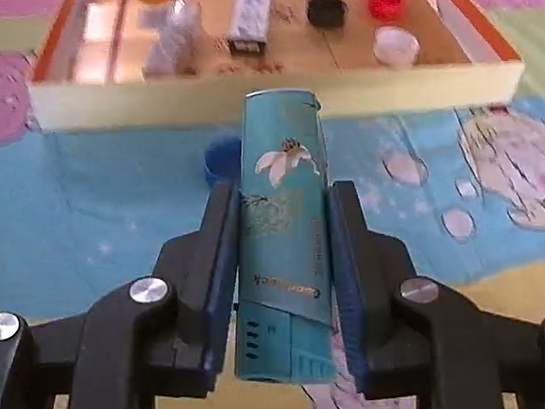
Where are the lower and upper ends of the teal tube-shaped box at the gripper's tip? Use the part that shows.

(283, 384) and (279, 89)

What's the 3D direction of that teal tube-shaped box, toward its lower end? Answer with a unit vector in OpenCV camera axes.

(0.00, 0.89, -0.45)

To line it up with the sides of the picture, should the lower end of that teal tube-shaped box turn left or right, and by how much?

turn it left by 1 degree

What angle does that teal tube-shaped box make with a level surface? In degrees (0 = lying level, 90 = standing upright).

12 degrees

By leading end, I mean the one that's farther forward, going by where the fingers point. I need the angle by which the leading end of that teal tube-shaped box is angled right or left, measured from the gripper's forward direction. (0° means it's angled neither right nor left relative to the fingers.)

left by 1 degree

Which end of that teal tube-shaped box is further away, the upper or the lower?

the upper end

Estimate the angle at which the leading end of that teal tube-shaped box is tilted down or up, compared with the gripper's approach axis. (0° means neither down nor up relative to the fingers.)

up by 32 degrees

